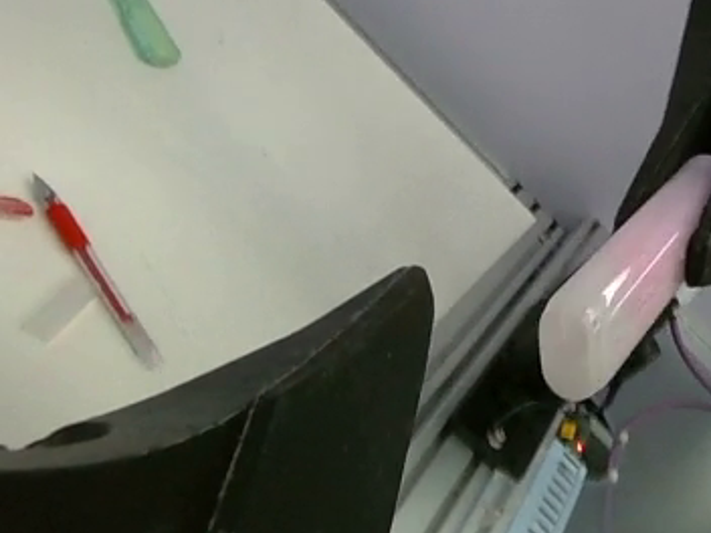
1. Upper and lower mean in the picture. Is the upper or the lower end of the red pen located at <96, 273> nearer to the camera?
lower
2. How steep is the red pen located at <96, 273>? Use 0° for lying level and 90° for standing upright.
2 degrees
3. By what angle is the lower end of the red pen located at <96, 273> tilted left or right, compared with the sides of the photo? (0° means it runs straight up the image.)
right by 33 degrees
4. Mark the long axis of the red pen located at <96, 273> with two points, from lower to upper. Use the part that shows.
<156, 366> and <33, 174>
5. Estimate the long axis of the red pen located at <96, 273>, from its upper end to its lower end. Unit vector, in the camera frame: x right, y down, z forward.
[0.53, 0.82, -0.22]
